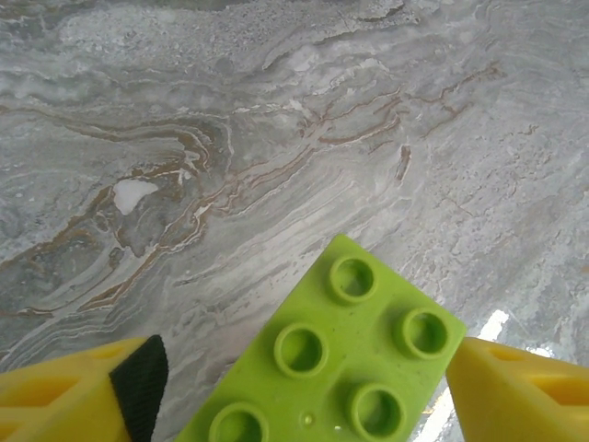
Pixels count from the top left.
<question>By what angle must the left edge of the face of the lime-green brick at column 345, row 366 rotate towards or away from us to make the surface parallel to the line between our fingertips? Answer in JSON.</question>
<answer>{"turn": "away", "degrees": 4}</answer>
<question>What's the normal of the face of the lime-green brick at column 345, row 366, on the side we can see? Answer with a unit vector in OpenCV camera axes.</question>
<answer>[0.05, -0.37, -0.93]</answer>
